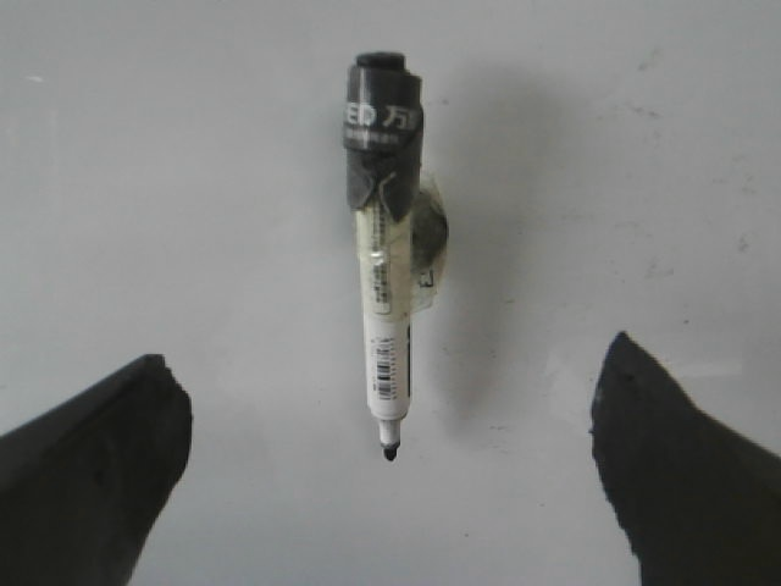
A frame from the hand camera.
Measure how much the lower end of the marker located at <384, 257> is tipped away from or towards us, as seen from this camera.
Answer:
Away by 33 degrees.
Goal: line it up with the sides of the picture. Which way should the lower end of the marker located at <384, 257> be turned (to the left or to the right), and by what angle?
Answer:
Turn it left by 2 degrees.
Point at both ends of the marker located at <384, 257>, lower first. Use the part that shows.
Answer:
<390, 459> and <378, 52>
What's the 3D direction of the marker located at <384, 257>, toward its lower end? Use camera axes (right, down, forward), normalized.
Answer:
[0.02, 0.84, 0.55]
